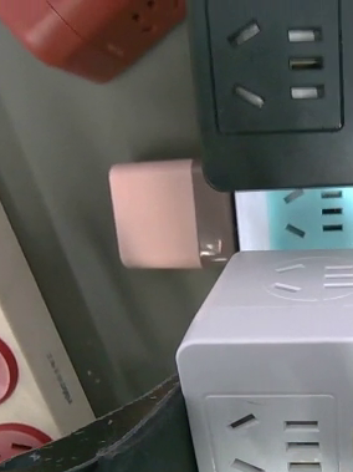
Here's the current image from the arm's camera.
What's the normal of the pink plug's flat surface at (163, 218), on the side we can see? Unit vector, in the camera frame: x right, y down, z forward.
x=-0.29, y=0.16, z=-0.94

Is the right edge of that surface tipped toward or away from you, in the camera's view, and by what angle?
19 degrees toward

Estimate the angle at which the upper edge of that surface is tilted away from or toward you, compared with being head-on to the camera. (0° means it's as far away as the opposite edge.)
8 degrees toward

